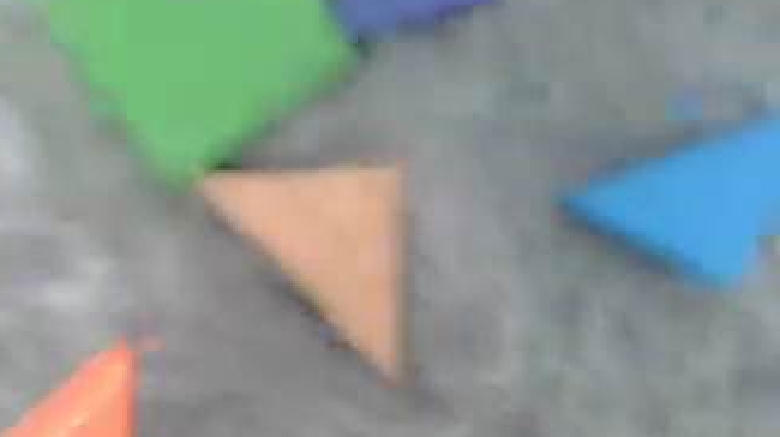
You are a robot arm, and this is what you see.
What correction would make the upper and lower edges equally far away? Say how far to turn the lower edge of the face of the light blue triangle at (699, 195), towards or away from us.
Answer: Turn it away from us by 6 degrees
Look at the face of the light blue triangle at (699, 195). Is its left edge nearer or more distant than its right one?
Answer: Nearer
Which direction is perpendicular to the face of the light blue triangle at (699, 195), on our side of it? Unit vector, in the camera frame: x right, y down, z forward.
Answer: x=0.39, y=-0.08, z=-0.92
